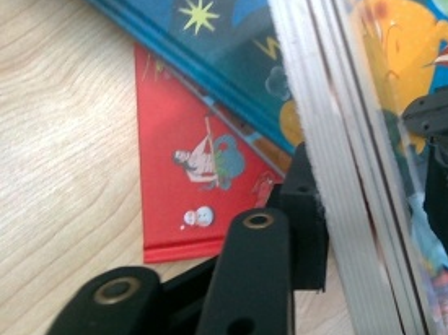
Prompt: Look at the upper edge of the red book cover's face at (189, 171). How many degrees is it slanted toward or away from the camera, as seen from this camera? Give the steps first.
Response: Normal (right, down, forward): [0.03, -0.01, -1.00]
Result: 0 degrees

